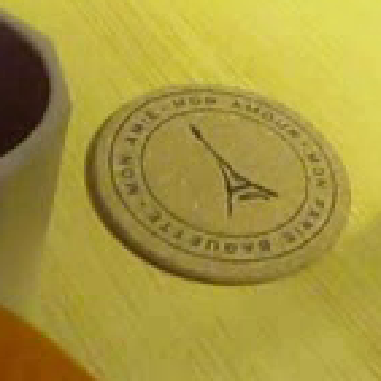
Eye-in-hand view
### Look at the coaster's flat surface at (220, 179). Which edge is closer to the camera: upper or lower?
The lower edge

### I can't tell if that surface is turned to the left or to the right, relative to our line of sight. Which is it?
To the right

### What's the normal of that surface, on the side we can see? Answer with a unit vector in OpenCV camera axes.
[0.32, -0.56, -0.77]

